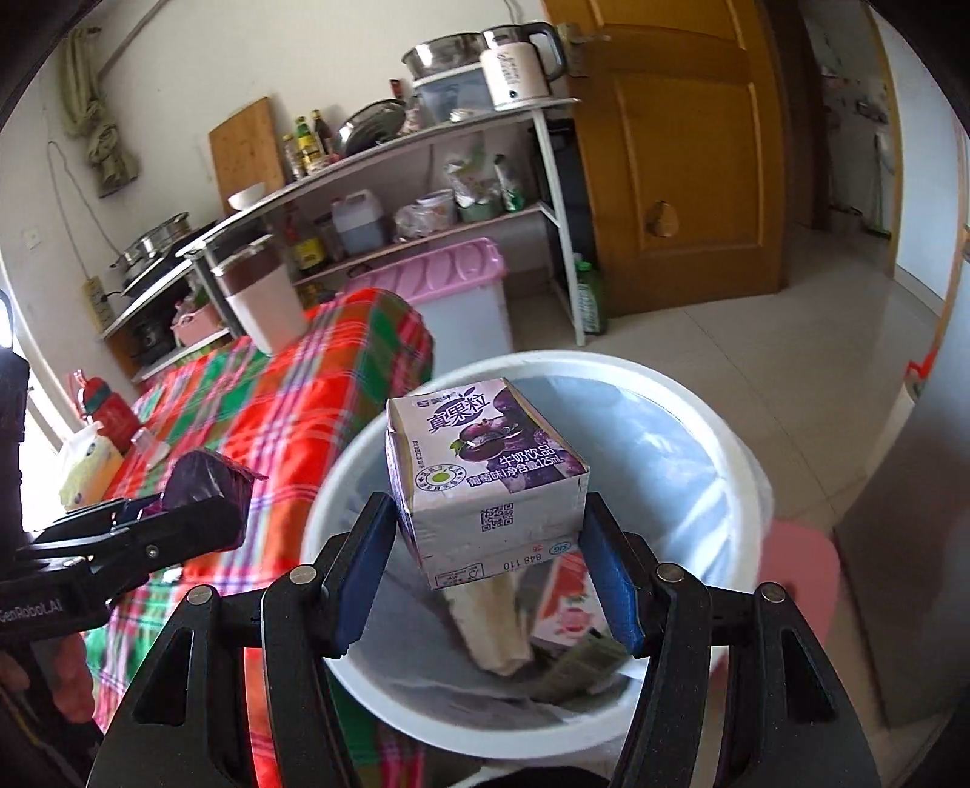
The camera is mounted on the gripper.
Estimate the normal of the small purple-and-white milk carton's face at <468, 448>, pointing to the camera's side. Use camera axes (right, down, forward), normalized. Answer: x=-0.11, y=-0.88, z=-0.47
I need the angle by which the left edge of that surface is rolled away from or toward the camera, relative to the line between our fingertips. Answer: 7° away
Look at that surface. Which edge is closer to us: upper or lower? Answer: lower
